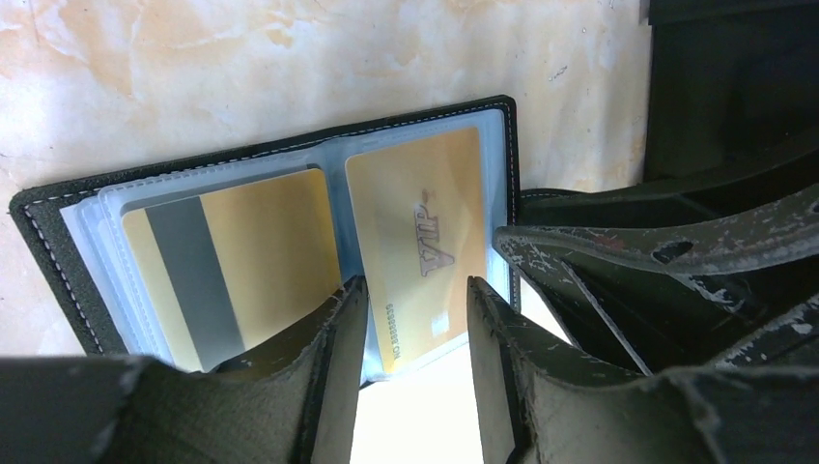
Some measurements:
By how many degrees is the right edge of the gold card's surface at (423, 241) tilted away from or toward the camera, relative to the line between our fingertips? Away by 30°.
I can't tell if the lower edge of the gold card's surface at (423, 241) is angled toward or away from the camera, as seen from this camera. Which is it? Away.
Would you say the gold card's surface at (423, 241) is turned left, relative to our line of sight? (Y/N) N
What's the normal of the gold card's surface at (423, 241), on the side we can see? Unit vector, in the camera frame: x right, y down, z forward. x=0.49, y=0.29, z=-0.82
